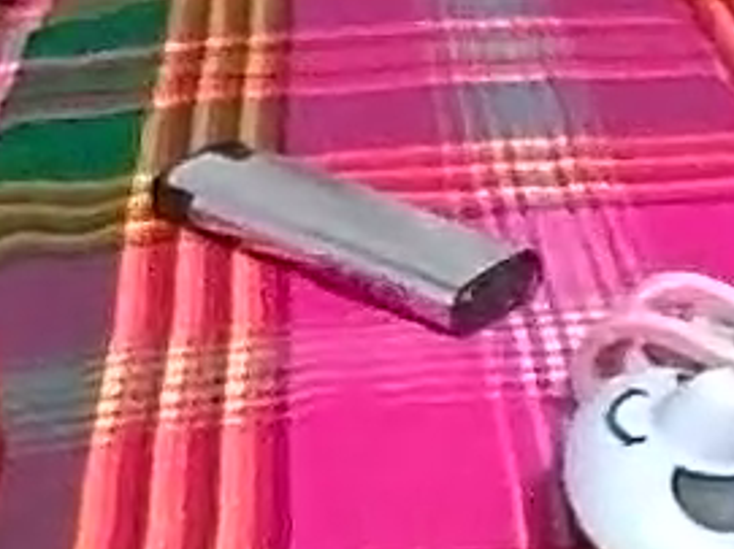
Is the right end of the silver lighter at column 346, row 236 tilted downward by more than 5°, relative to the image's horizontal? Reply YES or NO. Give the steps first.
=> Ends: right column 530, row 308; left column 161, row 168
Result: YES
